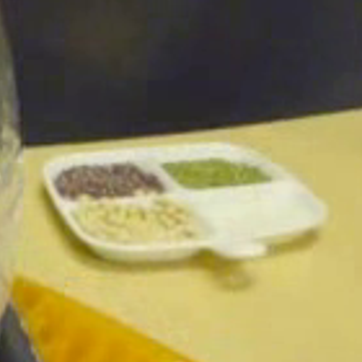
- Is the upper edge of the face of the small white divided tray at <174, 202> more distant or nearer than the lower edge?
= more distant
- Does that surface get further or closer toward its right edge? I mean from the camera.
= further
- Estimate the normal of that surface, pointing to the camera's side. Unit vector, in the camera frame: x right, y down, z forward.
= [0.09, -0.91, -0.41]
